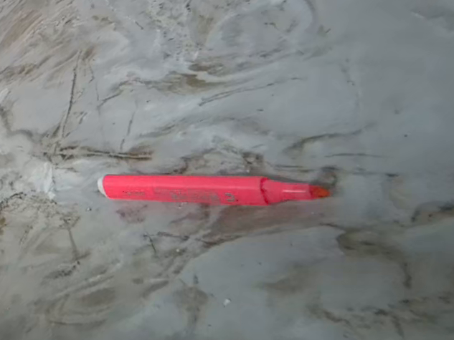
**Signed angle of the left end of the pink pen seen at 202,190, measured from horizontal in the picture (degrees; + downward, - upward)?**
-1

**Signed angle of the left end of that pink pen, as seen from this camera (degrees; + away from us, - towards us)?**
26

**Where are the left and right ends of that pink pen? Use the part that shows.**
99,187 and 330,193

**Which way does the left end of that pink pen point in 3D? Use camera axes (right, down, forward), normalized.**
[-0.91, 0.07, 0.40]

